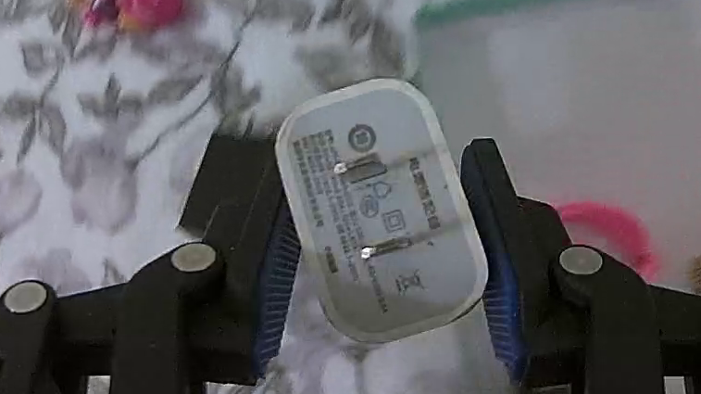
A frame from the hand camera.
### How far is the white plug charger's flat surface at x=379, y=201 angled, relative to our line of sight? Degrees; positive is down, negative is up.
-9

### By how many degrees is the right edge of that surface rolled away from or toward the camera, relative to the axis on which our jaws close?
Toward by 5 deg

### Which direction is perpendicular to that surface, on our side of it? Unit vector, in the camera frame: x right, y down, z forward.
(-0.13, -0.17, -0.98)

